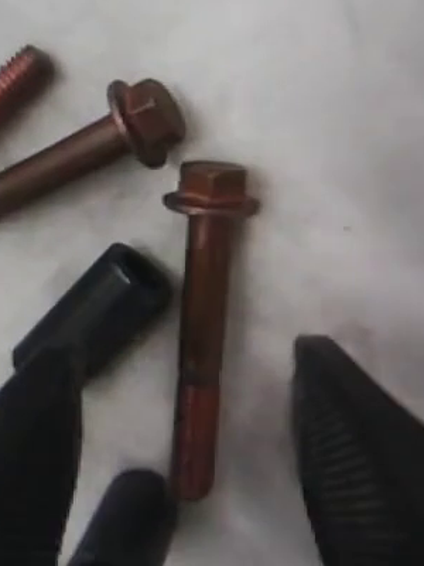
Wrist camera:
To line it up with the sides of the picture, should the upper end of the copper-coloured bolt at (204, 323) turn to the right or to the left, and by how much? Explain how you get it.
Ends: upper (216, 161); lower (191, 501)
Result: Turn it left by 4°

